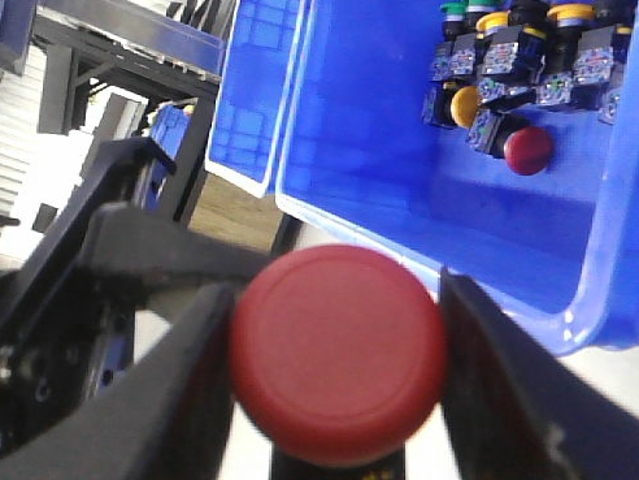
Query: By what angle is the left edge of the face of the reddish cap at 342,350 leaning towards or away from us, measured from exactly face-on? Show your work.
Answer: Normal (right, down, forward): x=0.04, y=-0.41, z=-0.91
Result: Towards us by 4°.
